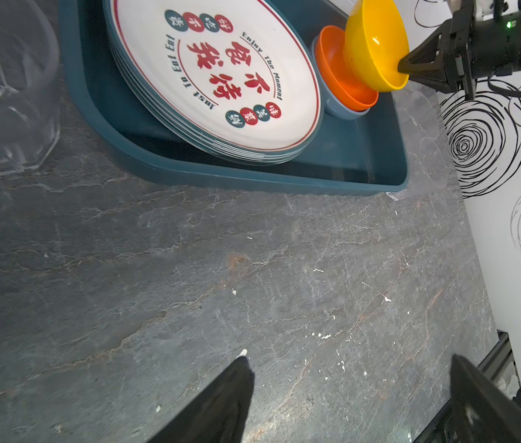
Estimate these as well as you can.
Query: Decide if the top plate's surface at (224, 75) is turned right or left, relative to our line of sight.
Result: right
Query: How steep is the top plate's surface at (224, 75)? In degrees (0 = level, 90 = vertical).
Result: 2°
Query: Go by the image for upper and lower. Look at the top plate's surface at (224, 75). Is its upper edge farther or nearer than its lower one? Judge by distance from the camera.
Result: farther
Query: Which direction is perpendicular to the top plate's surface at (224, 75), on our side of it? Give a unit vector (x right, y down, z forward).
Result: [0.36, -0.26, -0.89]
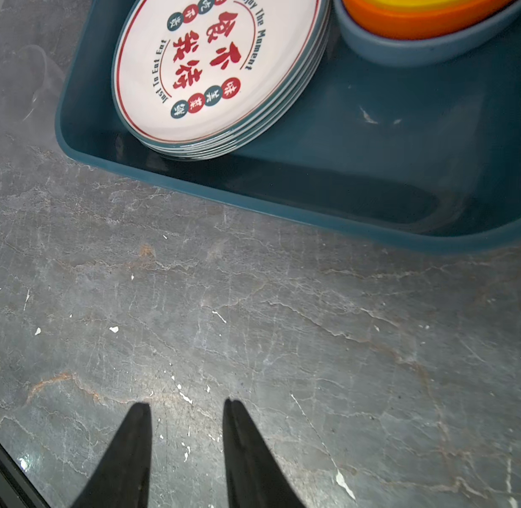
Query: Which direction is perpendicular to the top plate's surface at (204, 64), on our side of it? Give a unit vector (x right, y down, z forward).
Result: [-0.23, -0.17, -0.96]
